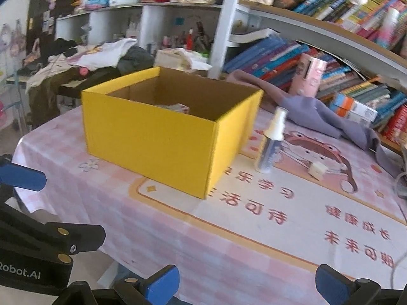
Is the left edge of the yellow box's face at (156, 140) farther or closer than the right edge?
farther
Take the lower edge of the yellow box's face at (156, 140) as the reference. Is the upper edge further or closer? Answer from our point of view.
closer
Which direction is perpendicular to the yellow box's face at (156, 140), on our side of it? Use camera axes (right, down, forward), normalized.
[-0.42, 0.45, -0.79]
